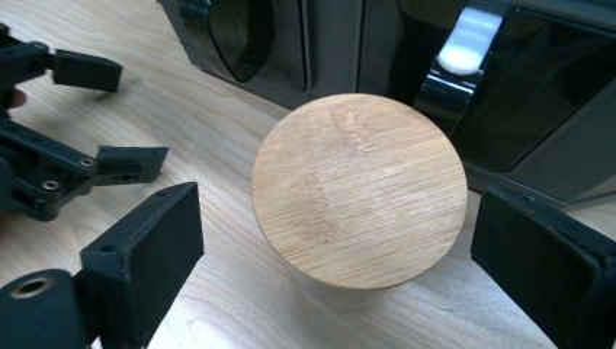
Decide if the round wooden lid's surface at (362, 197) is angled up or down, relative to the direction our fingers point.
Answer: up
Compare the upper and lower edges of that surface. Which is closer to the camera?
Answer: lower
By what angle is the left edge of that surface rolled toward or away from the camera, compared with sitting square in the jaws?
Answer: 4 deg away
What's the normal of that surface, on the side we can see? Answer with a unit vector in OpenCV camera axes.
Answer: x=-0.07, y=-0.45, z=-0.89
